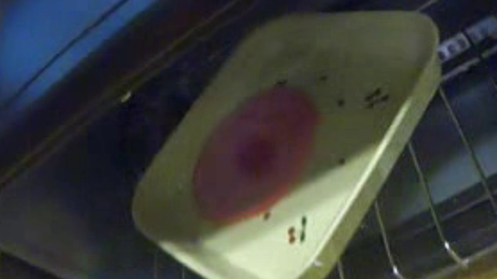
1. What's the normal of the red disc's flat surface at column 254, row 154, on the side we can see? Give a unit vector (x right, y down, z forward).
[-0.62, -0.51, -0.60]
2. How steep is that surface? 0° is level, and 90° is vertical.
2 deg
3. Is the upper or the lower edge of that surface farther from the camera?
the upper edge
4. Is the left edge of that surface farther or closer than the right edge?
farther
